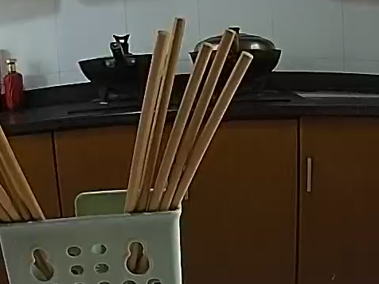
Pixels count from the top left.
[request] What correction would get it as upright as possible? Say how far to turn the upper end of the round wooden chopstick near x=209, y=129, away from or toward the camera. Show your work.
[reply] Ends: upper x=248, y=51; lower x=171, y=208
Axis, lower to upper (right, down, forward): (0.38, -0.83, -0.40)
Up: (-0.04, -0.99, -0.13)
Result: turn it 18° away from the camera
